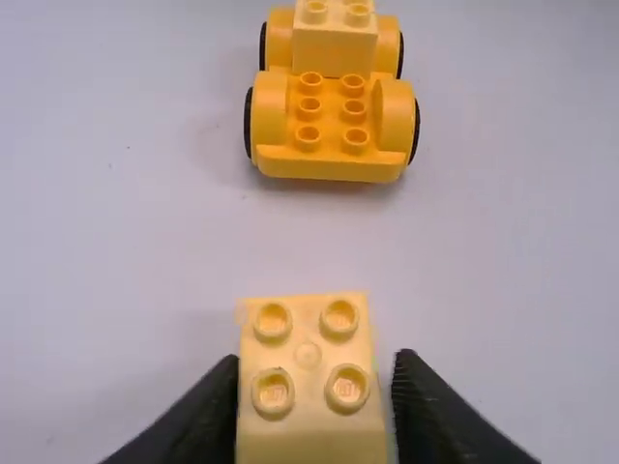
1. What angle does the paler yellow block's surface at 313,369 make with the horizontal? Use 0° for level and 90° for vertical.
3°
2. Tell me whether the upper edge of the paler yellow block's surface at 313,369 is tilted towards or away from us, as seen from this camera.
Away
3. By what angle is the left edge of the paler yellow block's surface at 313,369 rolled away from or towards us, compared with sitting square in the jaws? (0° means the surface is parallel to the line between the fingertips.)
Towards by 2°
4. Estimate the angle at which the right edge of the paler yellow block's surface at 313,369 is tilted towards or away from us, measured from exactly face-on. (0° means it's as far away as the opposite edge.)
Away by 1°
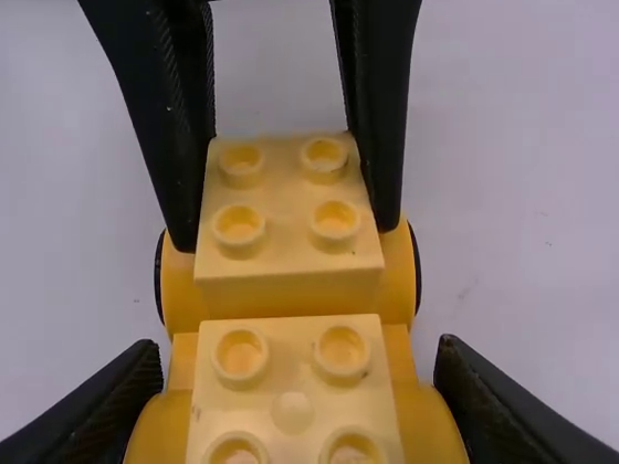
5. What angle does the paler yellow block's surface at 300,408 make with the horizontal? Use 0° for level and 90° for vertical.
4°
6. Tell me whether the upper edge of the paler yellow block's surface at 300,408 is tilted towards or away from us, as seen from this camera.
Away
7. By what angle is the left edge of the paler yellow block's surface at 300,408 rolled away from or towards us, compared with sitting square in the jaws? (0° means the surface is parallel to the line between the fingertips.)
Away by 3°
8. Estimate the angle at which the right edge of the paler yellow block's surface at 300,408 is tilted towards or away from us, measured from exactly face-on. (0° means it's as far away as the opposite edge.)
Towards by 3°
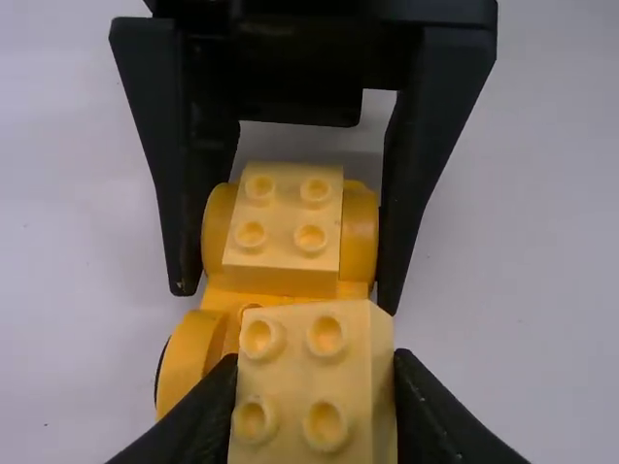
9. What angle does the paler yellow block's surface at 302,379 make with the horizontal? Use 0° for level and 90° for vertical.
12°
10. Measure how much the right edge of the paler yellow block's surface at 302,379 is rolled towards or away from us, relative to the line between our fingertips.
Towards by 9°
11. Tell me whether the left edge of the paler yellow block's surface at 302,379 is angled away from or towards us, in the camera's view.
Away
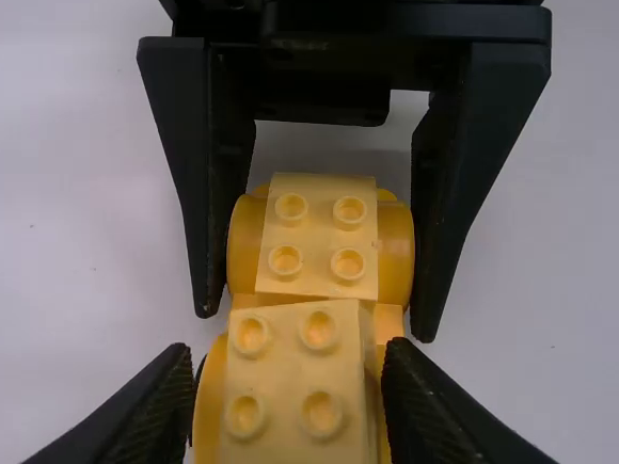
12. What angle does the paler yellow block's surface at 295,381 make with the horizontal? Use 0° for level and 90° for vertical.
4°
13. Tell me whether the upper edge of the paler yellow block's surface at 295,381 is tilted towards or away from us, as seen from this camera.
Away
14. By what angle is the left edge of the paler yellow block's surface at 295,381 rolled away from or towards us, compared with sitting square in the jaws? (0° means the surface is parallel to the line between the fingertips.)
Away by 6°
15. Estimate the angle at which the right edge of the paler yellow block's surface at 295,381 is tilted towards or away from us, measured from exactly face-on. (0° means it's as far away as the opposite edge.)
Towards by 5°
